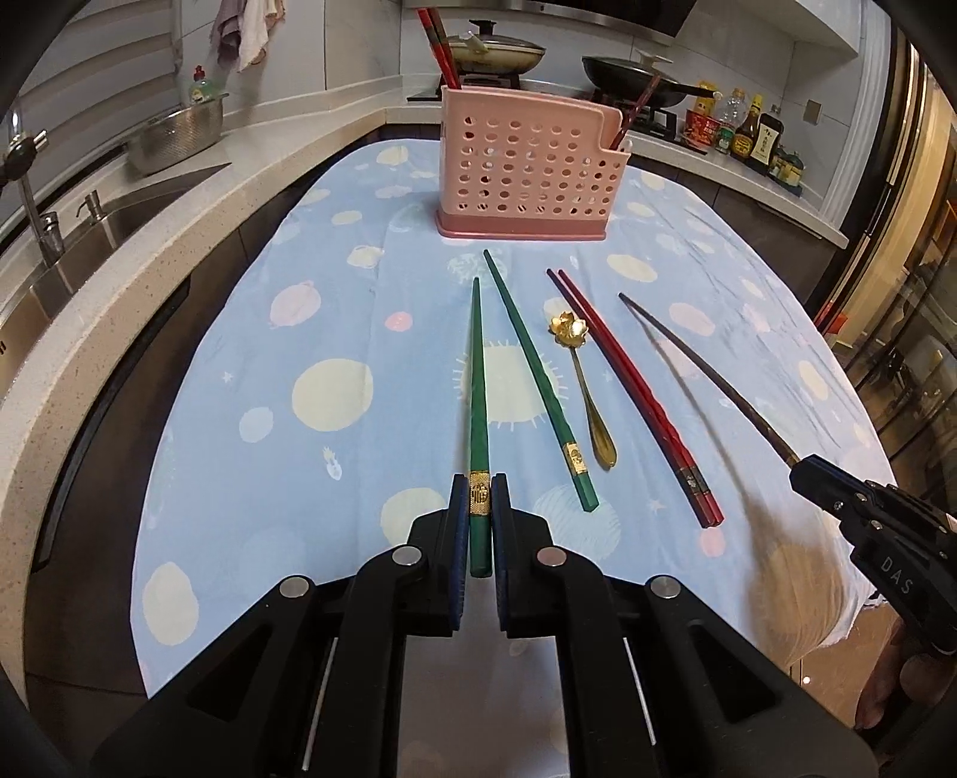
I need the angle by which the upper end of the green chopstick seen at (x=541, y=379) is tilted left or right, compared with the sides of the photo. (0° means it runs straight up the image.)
Left by 23 degrees

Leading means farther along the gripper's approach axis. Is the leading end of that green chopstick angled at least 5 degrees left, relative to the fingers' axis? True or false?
True

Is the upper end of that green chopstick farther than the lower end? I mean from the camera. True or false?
True

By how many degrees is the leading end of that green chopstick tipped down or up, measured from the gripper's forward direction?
Up by 36 degrees

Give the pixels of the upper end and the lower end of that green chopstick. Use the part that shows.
(x=484, y=250) and (x=593, y=510)

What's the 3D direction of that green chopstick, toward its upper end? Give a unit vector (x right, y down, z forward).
[-0.21, -0.77, 0.60]

